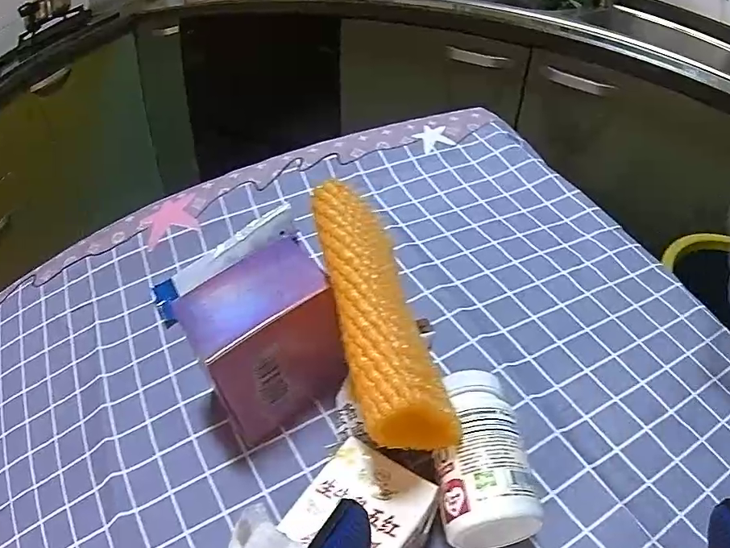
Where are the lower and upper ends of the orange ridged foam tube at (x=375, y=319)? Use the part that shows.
(x=419, y=459) and (x=339, y=178)
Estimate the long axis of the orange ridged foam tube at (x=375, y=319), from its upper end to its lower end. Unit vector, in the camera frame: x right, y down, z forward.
x=0.21, y=0.75, z=-0.62
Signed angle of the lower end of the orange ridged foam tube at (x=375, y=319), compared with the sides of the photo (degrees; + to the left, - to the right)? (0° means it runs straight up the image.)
-16
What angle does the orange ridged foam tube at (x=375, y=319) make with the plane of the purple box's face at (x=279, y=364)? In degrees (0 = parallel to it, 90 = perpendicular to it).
63°
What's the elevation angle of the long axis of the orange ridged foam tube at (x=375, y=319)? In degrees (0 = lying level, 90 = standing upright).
10°
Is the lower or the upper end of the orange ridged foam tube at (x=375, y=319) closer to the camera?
lower
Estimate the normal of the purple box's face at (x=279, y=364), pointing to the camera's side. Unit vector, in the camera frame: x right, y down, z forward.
x=0.59, y=0.48, z=-0.65
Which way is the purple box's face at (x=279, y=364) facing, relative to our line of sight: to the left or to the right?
right
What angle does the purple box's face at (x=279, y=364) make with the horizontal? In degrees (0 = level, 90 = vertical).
89°
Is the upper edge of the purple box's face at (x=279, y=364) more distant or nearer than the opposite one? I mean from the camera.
nearer
